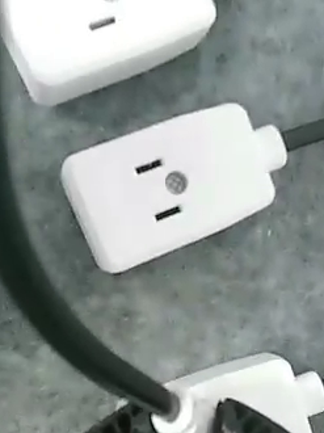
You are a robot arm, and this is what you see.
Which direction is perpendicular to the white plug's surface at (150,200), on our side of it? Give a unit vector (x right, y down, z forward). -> [0.11, -0.12, -0.99]
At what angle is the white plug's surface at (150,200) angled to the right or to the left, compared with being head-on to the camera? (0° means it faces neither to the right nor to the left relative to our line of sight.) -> right by 5 degrees
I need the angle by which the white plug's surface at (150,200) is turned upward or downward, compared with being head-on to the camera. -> up by 8 degrees
